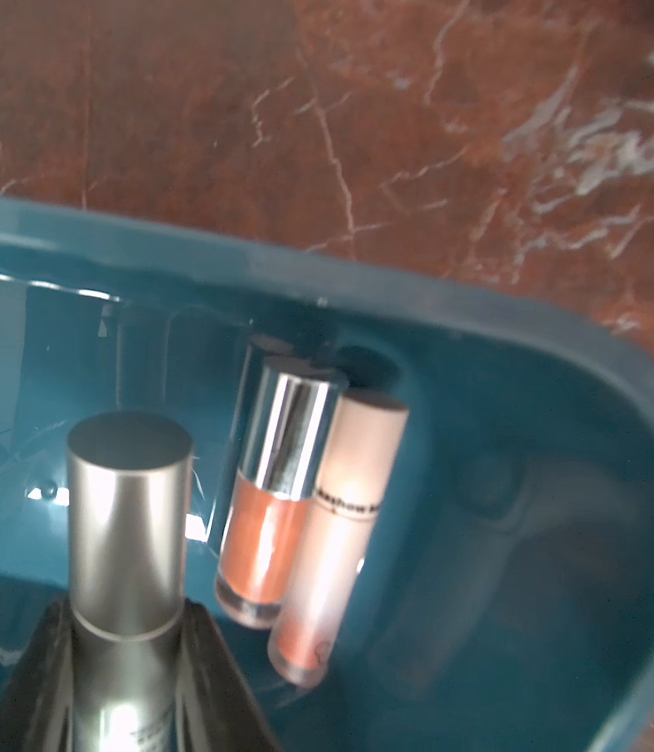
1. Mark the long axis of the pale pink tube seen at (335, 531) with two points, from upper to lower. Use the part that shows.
(377, 393) and (290, 681)
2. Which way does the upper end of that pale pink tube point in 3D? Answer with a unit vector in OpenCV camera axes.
(0.23, -0.94, -0.26)
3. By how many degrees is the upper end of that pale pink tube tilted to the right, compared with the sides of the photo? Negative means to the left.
17
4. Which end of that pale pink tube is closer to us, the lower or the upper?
upper
